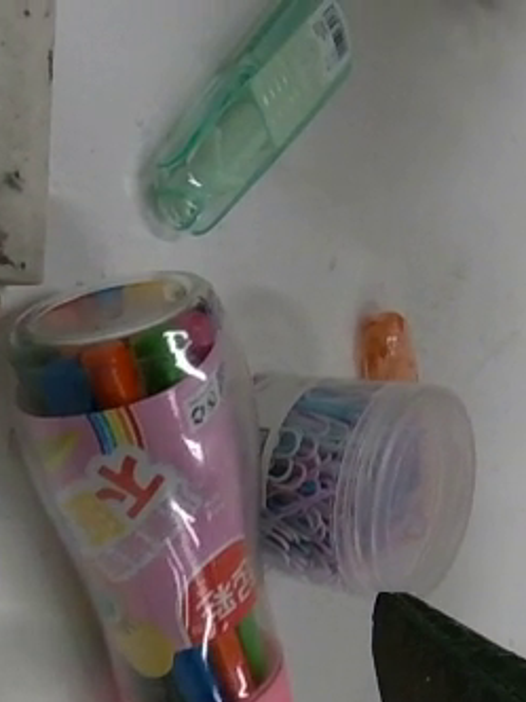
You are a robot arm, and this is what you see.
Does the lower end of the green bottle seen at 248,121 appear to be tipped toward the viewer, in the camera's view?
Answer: Yes
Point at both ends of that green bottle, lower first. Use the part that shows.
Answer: 155,216 and 351,16
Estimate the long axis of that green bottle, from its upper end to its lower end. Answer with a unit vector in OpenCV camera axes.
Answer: [-0.54, 0.65, -0.53]
